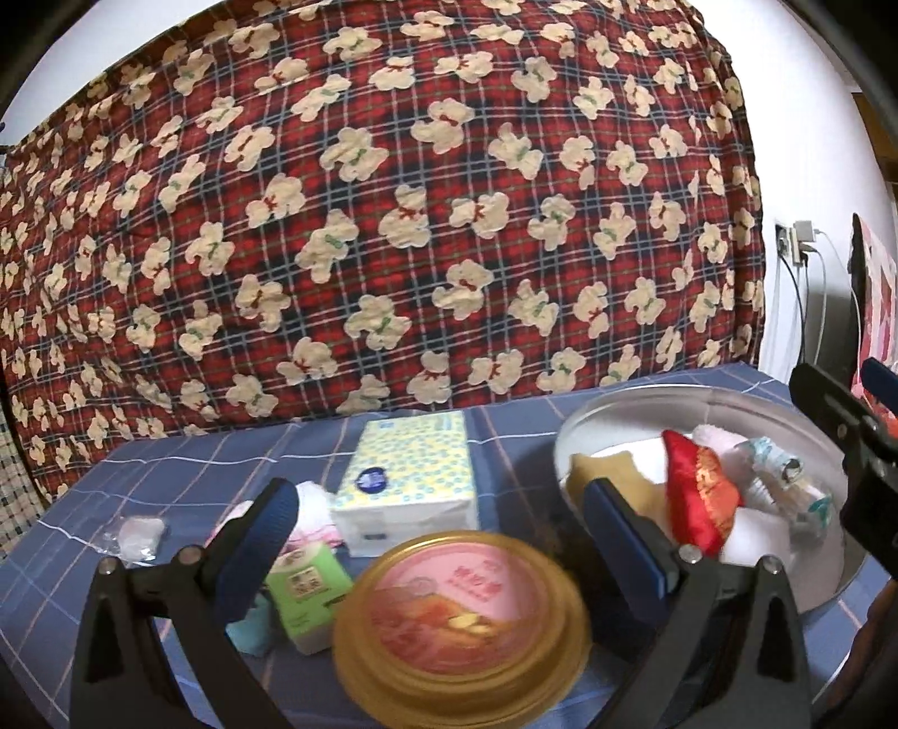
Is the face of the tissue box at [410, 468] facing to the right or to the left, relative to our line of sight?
To the left
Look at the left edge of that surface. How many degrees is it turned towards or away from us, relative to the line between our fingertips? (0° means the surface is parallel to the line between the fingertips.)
Away from us by 7°
